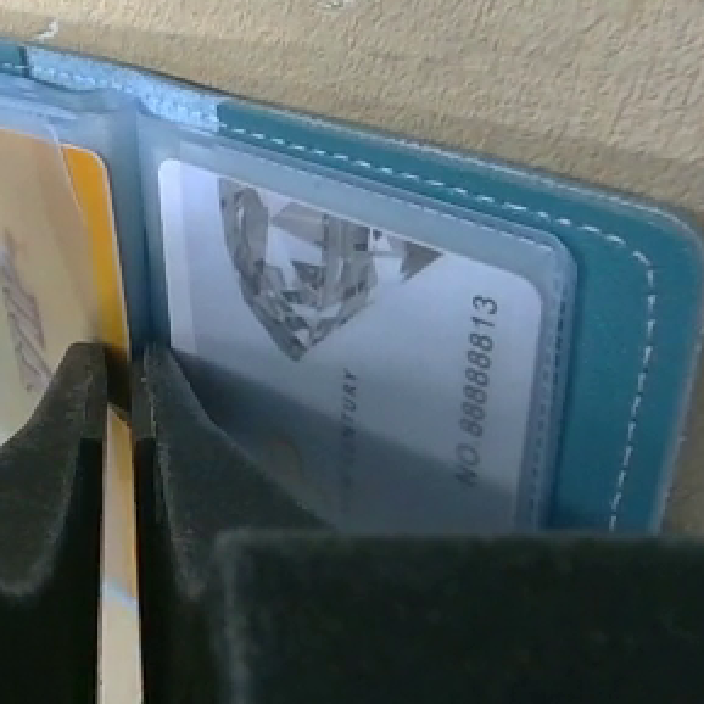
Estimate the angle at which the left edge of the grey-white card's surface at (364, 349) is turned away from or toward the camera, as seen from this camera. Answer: away by 36 degrees
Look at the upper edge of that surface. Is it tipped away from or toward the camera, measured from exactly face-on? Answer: toward
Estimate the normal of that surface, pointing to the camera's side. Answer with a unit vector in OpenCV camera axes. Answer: [-0.54, 0.43, -0.72]
